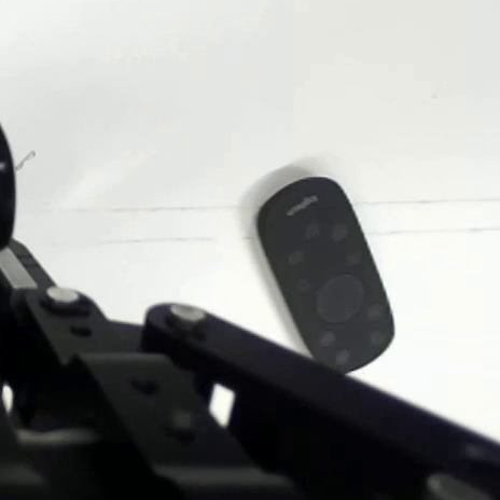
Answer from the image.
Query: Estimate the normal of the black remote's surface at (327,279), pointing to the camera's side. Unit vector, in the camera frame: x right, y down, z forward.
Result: [0.55, 0.32, -0.77]
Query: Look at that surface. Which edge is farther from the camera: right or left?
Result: the right edge
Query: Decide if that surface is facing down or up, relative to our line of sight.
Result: down
